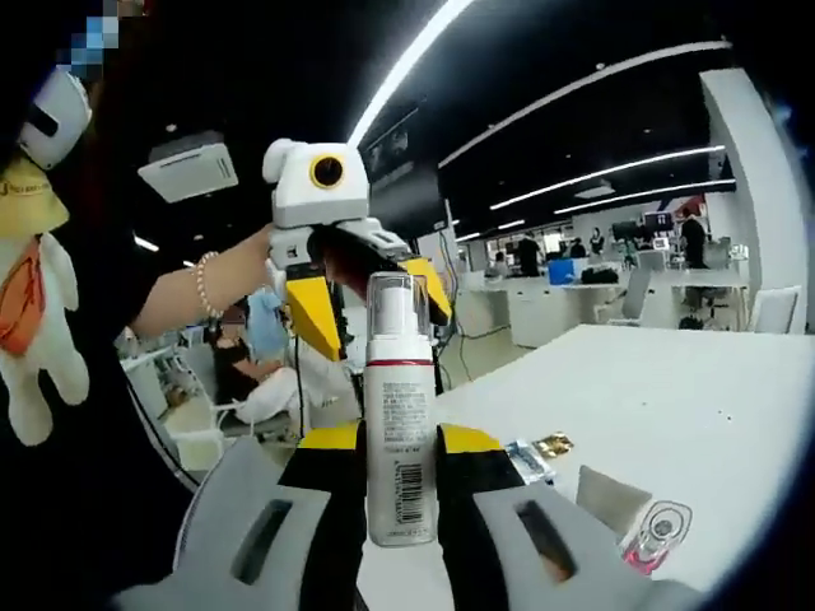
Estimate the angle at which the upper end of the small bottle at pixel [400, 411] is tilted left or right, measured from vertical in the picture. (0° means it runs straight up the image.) 1 degree left.
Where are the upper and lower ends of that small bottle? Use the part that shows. [397, 272] and [404, 546]
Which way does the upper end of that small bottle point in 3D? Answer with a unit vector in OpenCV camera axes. x=-0.03, y=-0.90, z=0.44
